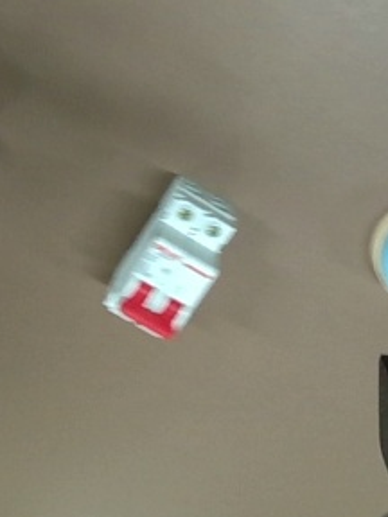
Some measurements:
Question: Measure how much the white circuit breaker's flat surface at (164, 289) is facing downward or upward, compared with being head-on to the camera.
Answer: Down by 22 degrees.

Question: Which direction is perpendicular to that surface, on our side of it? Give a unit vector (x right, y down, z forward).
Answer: x=0.03, y=0.33, z=-0.94

